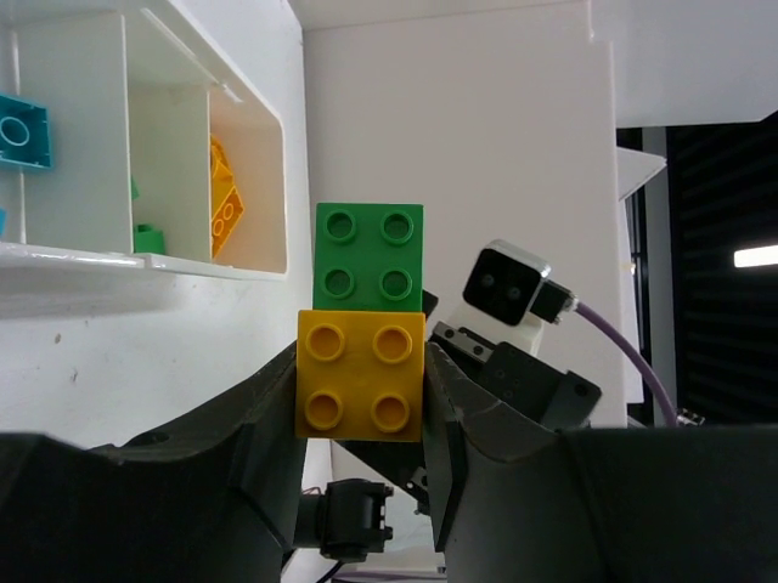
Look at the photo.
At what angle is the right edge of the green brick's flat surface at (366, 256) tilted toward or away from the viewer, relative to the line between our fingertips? 0 degrees
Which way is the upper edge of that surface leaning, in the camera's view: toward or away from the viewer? Away
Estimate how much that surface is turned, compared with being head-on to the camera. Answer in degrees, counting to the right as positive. -3
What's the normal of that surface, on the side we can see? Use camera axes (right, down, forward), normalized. x=-0.01, y=-0.09, z=-1.00
